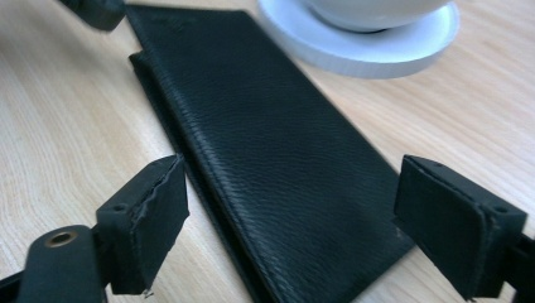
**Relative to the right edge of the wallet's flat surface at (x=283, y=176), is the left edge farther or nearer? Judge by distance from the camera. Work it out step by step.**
Normal (right, down, forward): [0.15, -0.54, -0.83]
Result: Nearer.

